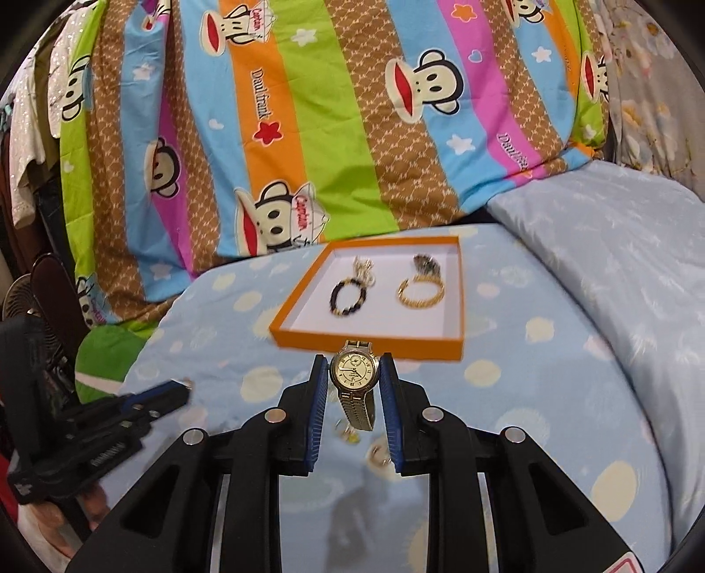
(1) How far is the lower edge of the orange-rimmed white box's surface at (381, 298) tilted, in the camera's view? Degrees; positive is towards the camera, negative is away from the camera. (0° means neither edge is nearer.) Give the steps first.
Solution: Normal (right, down, forward): [-0.22, -0.79, -0.57]
Result: 51
